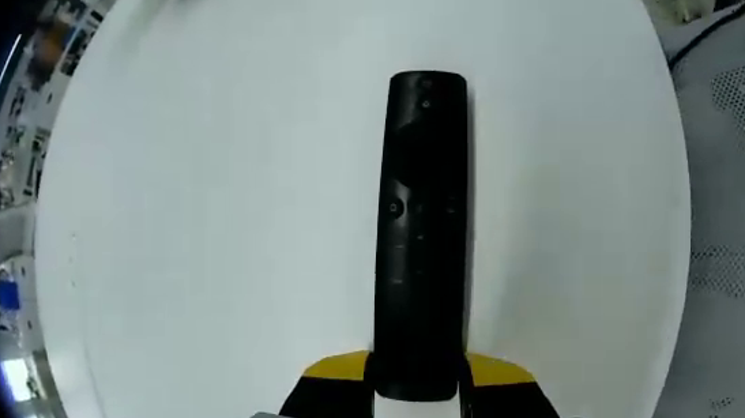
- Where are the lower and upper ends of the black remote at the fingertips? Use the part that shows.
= [414, 401] and [428, 71]
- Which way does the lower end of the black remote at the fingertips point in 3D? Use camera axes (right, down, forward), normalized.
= [-0.07, 0.99, -0.12]
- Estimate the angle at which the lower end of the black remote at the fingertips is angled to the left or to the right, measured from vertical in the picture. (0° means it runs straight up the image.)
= 3 deg left
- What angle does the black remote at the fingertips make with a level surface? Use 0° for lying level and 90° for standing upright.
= 1 deg
